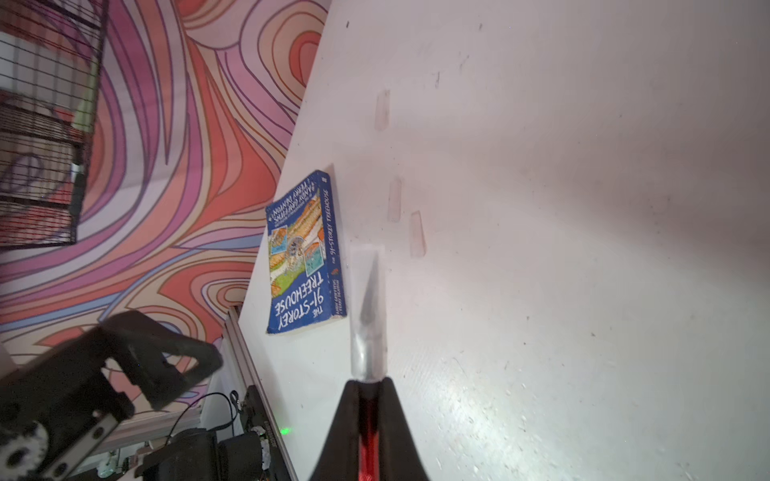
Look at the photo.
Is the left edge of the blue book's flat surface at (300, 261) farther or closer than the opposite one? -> farther
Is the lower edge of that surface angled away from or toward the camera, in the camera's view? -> toward
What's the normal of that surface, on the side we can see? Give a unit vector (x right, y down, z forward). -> x=-0.61, y=-0.17, z=-0.78
